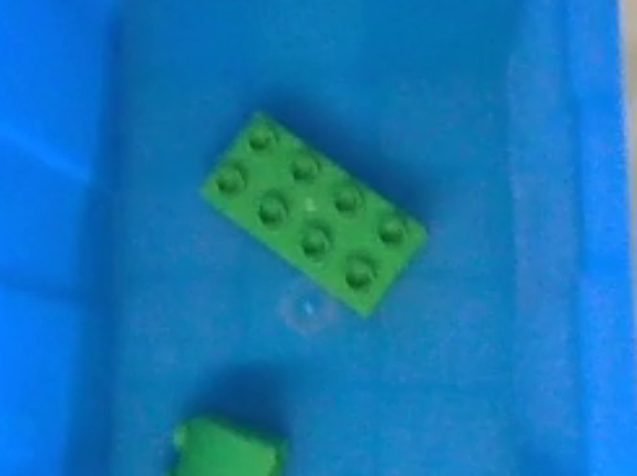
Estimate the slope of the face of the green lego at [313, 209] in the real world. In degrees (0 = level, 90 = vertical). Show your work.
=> Normal (right, down, forward): [-0.08, -0.10, -0.99]
Up: [-0.08, -0.14, -0.99]
Result: 2°
